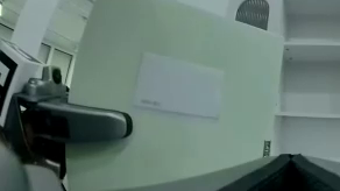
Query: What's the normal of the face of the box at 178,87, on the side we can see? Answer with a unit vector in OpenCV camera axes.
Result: (-0.06, 0.02, -1.00)
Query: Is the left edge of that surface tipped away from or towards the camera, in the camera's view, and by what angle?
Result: away by 1 degree
